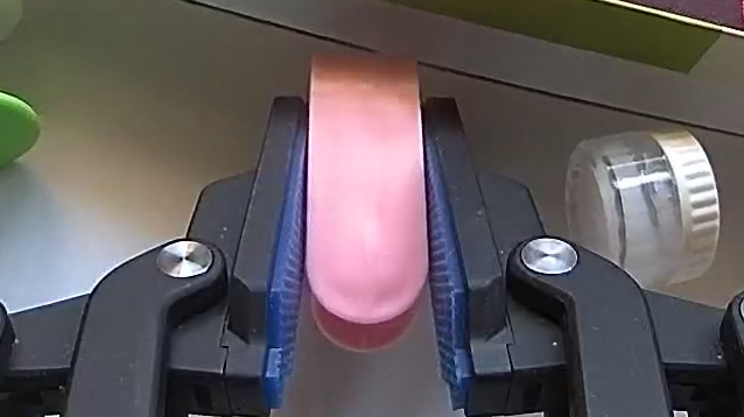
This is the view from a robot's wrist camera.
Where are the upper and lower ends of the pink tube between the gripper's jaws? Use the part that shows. column 362, row 55 and column 369, row 350
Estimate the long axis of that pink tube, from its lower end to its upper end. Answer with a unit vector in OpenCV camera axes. (-0.02, -0.96, 0.28)
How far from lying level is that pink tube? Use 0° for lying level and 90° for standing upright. 3 deg.
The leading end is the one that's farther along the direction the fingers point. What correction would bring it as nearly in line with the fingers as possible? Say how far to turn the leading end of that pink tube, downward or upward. Turn it down by 37 deg.
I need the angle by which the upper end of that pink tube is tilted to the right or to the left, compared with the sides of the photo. Left by 1 deg.
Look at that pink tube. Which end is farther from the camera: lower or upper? Upper.
